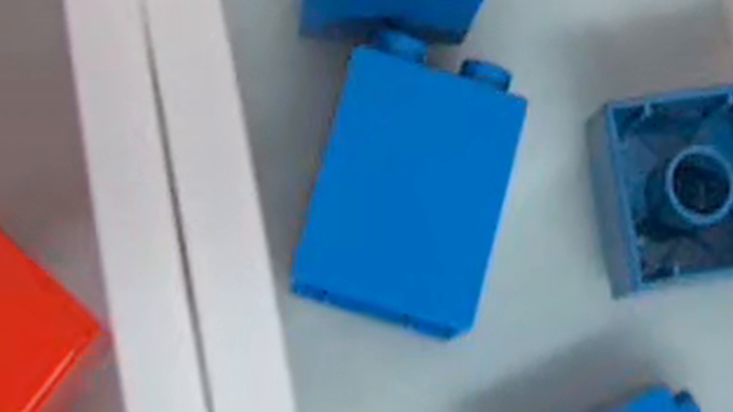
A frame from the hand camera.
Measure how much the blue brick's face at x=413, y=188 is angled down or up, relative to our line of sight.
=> up by 7°
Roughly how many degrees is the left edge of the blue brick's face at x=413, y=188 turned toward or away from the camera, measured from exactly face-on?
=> toward the camera by 5°
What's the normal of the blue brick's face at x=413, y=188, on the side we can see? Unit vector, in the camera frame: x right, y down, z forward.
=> x=0.07, y=-0.12, z=-0.99
